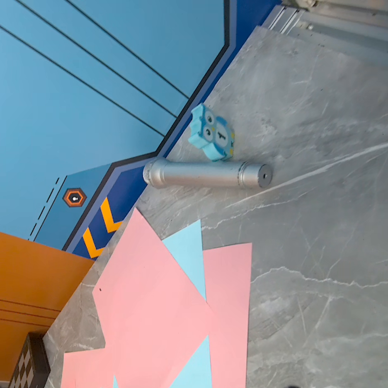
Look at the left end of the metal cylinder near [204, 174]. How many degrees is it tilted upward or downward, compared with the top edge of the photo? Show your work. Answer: Ends: left [142, 172]; right [272, 177]
Result: upward by 2 degrees
